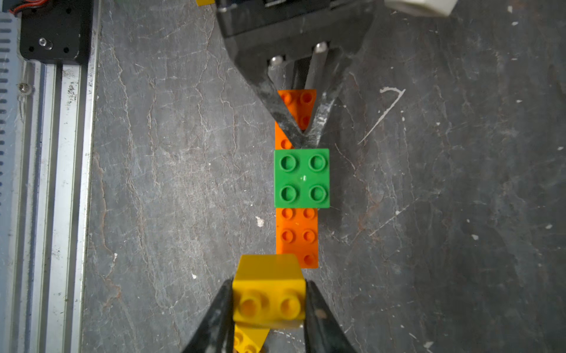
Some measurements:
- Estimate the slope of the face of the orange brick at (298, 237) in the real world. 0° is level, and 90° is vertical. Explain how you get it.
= Normal (right, down, forward): x=0.03, y=-0.01, z=-1.00
Up: x=0.00, y=-0.01, z=-1.00
Result: 1 deg
